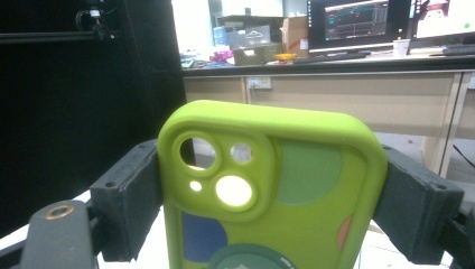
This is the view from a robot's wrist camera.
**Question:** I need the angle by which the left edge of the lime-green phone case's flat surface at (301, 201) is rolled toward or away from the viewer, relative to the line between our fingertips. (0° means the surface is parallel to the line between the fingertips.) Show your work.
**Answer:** Normal (right, down, forward): (-0.14, 0.37, -0.92)
Line between the fingertips: (1.00, 0.01, 0.01)
Result: Away by 9°

